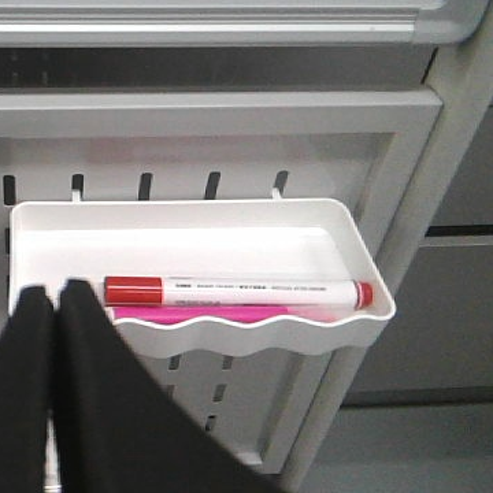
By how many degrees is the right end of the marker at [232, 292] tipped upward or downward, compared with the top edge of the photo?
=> 1° downward.
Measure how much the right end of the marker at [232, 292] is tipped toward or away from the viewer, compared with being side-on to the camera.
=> 16° away from the viewer.
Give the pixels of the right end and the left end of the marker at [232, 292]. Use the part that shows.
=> [373, 294] and [104, 290]
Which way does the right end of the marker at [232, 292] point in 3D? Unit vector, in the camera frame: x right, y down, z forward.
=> [0.96, -0.01, 0.29]
